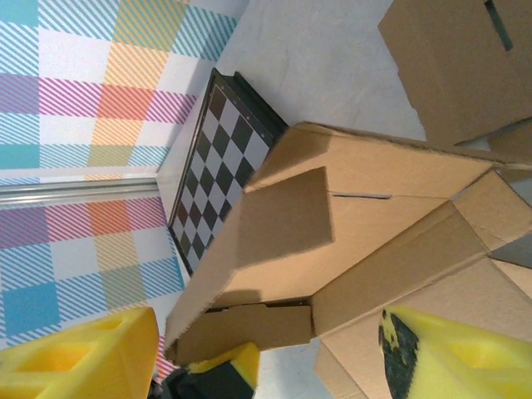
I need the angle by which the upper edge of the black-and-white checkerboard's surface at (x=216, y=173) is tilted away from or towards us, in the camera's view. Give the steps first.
Normal (right, down, forward): [-0.79, 0.09, -0.61]
Result: 6° towards

